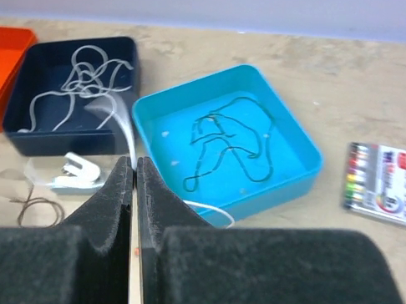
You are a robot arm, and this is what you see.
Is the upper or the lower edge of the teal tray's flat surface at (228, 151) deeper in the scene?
upper
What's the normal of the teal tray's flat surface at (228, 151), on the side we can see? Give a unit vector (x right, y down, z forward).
[0.00, -0.52, -0.86]
